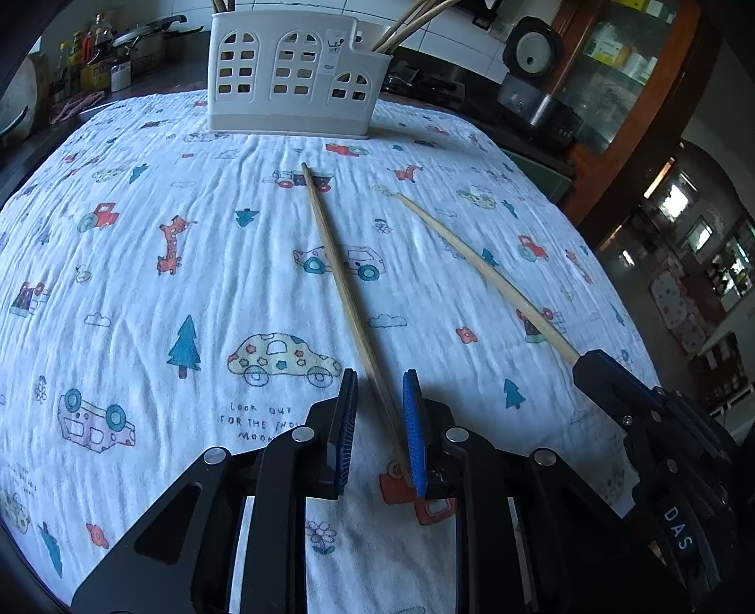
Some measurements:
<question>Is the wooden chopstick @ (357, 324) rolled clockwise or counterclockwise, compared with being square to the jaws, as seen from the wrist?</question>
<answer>Counterclockwise.</answer>
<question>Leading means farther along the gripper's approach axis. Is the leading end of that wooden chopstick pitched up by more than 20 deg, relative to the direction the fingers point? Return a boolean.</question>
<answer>True</answer>
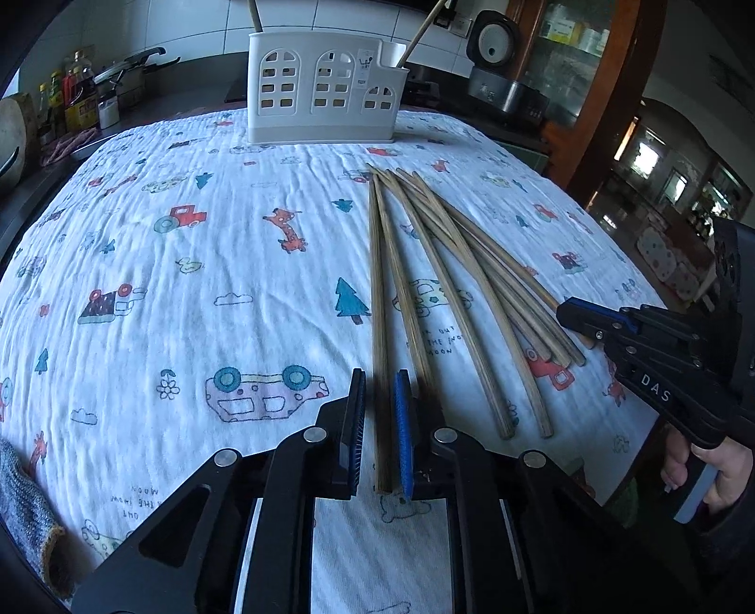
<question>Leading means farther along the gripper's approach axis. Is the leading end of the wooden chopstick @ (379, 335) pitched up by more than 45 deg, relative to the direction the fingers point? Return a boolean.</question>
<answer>False</answer>
